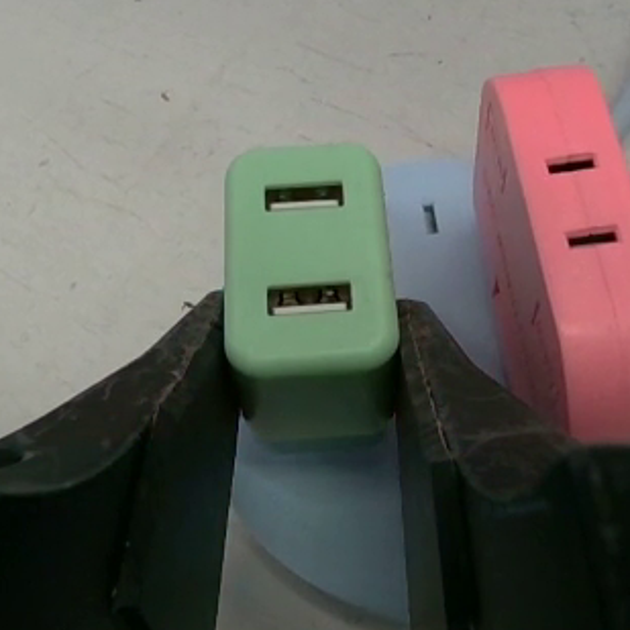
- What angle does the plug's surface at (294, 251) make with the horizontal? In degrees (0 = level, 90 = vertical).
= 10°
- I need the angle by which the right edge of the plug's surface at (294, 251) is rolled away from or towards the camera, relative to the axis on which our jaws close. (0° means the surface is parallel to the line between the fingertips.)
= 0°
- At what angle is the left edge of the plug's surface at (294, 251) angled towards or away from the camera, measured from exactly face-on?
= 4° away
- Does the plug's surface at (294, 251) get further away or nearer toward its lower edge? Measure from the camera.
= nearer
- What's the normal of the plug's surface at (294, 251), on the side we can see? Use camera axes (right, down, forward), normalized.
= (-0.05, -0.39, -0.92)
